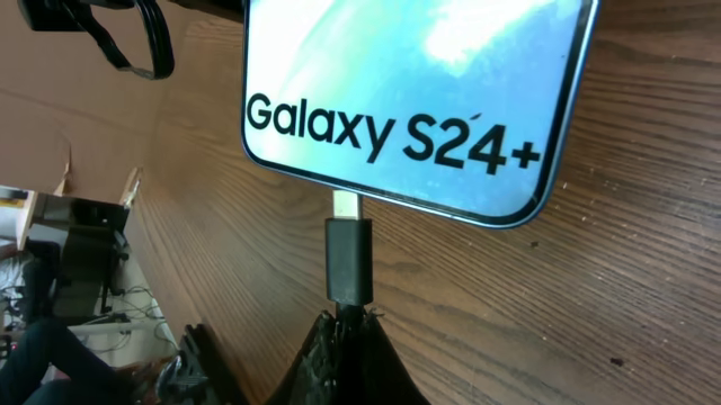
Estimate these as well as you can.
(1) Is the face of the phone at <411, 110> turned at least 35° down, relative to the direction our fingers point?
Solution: Nope.
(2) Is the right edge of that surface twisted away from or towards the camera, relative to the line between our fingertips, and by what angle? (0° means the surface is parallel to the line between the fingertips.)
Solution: Towards the camera by 30°.
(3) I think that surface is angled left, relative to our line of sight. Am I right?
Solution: Yep.
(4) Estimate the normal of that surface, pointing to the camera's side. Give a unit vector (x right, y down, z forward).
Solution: x=-0.50, y=0.17, z=-0.85
